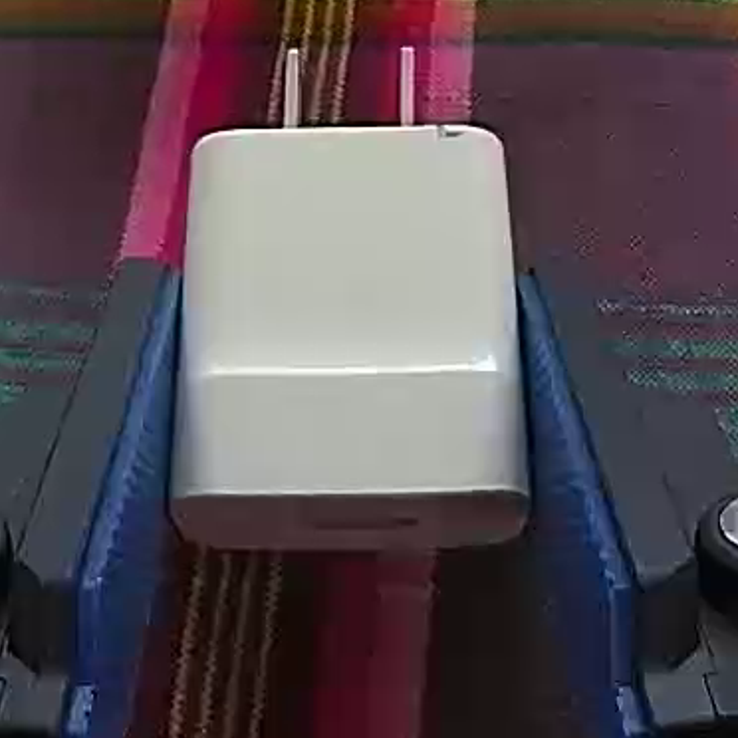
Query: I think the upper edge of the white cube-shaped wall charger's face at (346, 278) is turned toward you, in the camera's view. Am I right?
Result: No
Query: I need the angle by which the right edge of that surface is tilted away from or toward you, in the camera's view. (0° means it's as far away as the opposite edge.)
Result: Toward me by 1 deg
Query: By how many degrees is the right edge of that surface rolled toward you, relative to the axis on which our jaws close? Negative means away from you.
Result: 1
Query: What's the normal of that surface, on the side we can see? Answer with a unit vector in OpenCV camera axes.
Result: [0.00, -0.42, -0.91]
